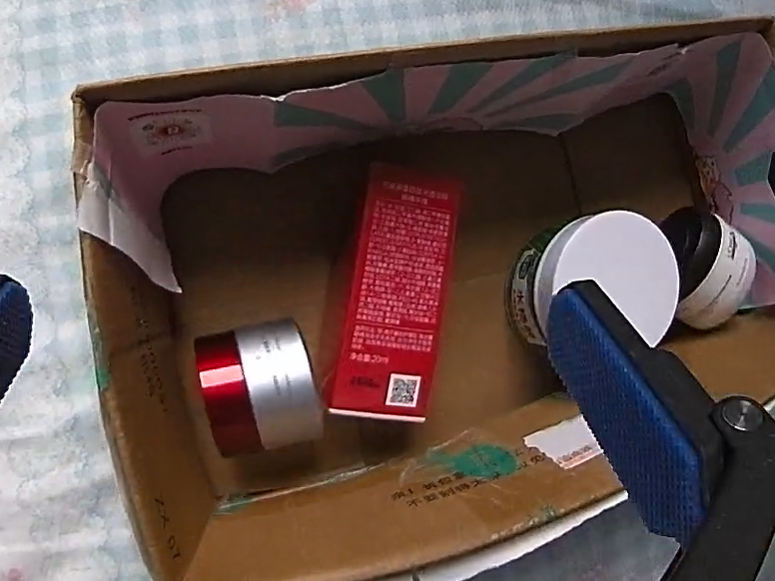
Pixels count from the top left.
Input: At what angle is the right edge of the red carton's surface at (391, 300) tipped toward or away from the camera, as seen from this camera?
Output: Away by 18 degrees
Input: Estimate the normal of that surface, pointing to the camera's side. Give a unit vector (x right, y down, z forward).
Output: (0.31, 0.00, -0.95)
